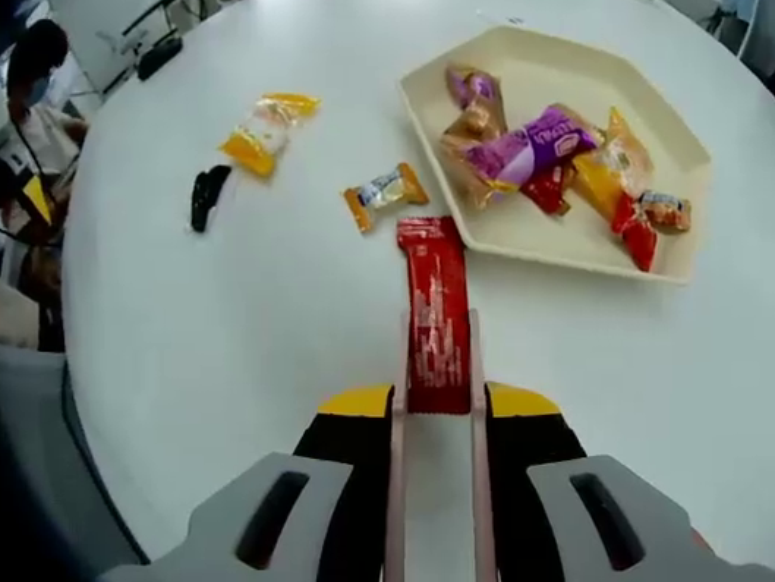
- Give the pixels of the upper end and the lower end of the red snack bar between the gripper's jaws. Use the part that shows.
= column 435, row 217 and column 441, row 414
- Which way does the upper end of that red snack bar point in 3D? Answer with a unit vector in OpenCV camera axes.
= (0.04, -0.93, 0.36)
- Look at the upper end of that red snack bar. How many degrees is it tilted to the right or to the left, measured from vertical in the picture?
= 2° left.
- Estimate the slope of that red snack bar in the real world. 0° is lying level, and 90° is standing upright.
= 6°.
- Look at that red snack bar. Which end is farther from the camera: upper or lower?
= Upper.
